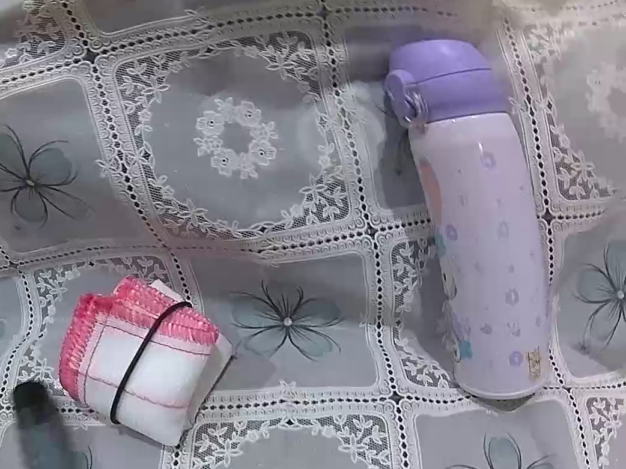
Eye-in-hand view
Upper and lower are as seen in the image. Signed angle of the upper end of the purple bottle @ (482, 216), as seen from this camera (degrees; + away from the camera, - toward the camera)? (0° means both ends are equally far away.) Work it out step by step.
Ends: upper (420, 40); lower (505, 401)
Axis, lower to upper (right, down, forward): x=-0.29, y=-0.95, z=-0.11
Result: -10

